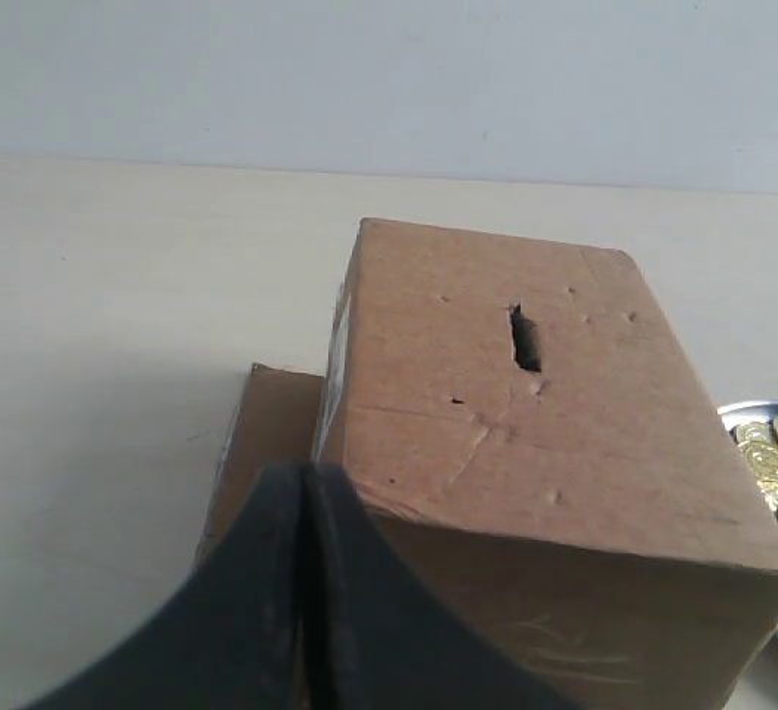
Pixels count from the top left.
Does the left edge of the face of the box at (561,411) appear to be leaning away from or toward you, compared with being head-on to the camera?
Toward me

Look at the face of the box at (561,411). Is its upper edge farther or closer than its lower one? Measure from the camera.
Farther

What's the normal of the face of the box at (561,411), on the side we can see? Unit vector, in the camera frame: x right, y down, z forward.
(0.15, -0.79, -0.59)

